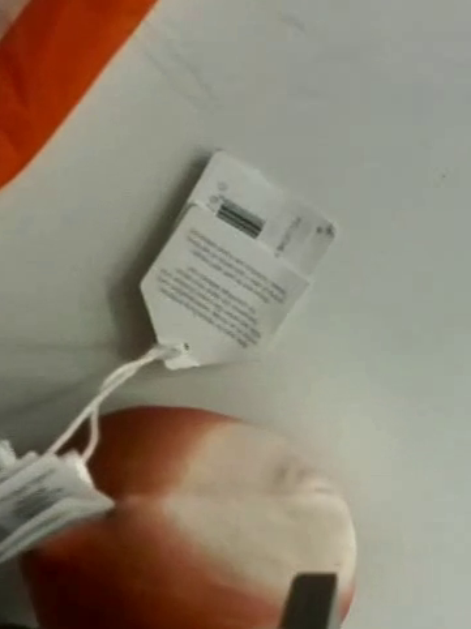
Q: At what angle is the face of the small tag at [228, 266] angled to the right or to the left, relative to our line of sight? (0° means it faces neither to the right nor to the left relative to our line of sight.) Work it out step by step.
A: Normal (right, down, forward): (-0.20, 0.33, -0.92)
Result: 13 deg left
